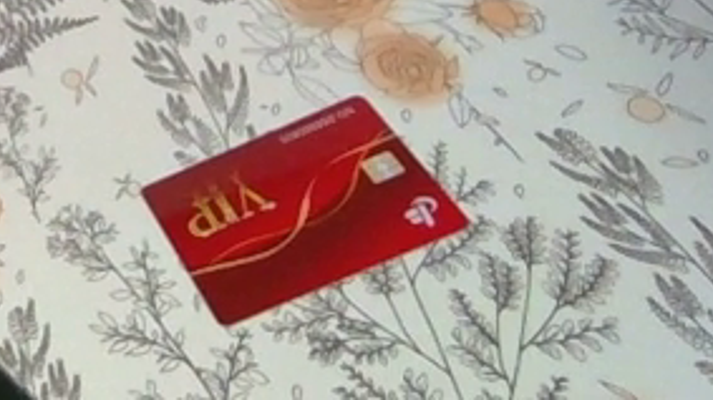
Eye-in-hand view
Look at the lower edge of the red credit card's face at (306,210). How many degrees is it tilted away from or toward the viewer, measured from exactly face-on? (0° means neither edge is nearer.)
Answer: 26° toward the viewer
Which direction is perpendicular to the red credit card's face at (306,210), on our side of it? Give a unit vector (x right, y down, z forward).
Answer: x=0.00, y=-0.45, z=-0.89
